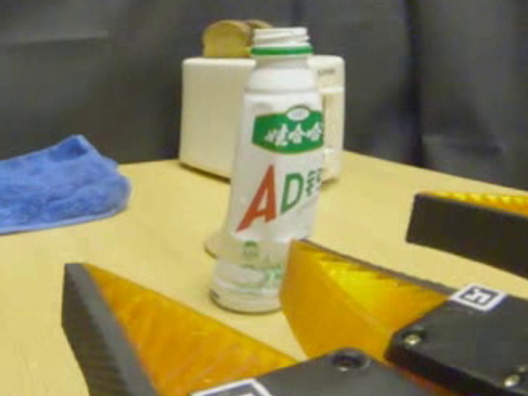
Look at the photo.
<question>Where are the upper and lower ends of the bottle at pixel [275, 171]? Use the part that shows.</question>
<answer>[288, 27] and [240, 310]</answer>
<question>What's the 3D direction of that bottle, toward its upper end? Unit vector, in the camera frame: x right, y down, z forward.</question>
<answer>(0.14, -0.96, -0.23)</answer>
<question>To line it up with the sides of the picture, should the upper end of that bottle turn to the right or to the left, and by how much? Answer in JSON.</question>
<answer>{"turn": "left", "degrees": 10}</answer>
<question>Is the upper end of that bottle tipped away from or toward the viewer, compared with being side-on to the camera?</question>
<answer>Toward</answer>
